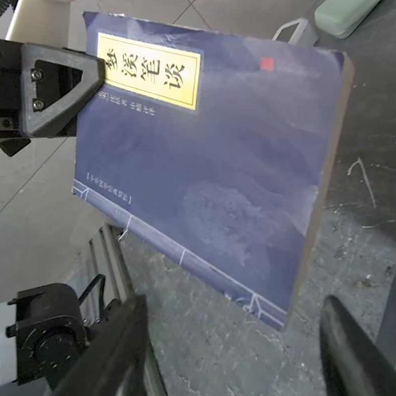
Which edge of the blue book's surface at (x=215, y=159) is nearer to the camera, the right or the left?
right

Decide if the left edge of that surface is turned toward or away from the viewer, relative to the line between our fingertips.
away

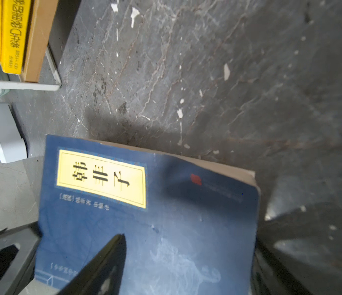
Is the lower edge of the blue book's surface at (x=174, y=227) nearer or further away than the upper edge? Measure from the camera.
further away

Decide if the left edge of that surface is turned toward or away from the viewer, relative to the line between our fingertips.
away

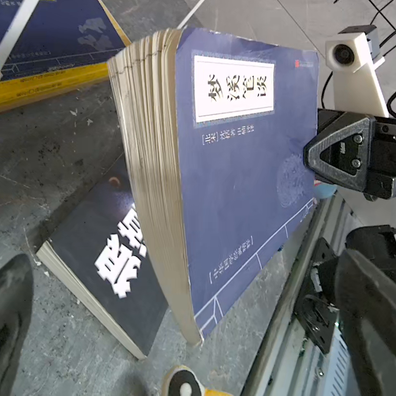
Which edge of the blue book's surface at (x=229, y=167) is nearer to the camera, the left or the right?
left

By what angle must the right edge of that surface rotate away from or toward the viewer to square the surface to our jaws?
turn it toward the viewer by 48°

